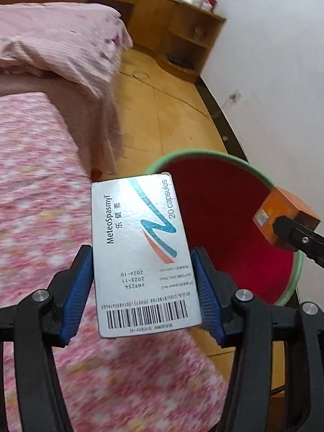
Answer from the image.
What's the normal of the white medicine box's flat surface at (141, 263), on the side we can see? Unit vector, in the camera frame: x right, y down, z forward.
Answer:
x=0.04, y=-0.45, z=-0.89
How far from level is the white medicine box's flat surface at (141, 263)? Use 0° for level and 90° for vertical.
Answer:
19°
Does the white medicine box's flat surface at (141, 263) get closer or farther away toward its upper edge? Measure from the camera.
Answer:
Farther away
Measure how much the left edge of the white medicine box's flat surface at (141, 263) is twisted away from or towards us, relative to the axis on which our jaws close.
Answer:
Away by 2°
